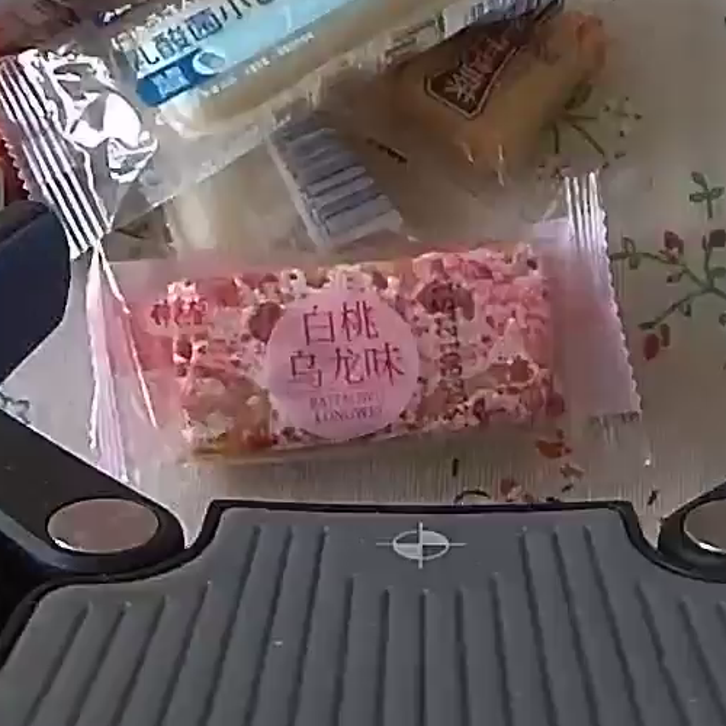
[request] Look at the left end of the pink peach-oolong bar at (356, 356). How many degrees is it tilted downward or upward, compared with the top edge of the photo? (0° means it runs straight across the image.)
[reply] Downward by 7 degrees.
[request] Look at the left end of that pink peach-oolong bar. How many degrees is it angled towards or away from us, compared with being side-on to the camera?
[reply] Away from us by 2 degrees.
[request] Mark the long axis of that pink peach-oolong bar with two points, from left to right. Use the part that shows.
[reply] (157, 377) and (554, 327)
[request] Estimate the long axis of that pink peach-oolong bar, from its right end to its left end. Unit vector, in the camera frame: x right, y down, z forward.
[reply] x=-0.99, y=0.14, z=0.03
